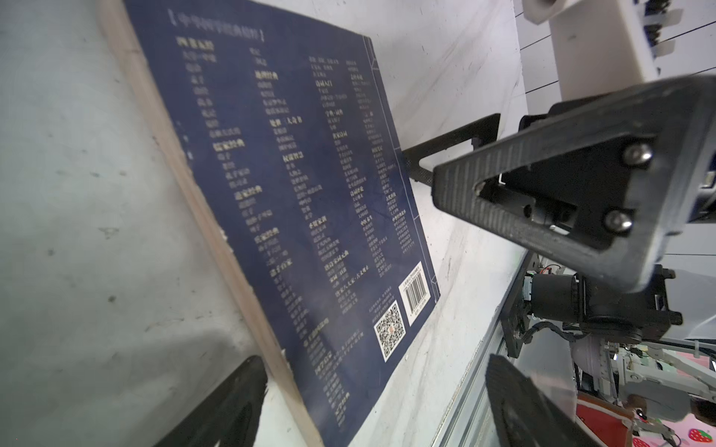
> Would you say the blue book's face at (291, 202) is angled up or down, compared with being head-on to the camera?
up
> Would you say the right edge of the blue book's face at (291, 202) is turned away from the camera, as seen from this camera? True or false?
true
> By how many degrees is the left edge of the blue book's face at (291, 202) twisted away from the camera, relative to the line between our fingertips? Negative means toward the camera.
-50
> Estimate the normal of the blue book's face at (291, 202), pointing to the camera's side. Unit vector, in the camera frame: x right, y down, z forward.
(0.73, -0.08, -0.68)
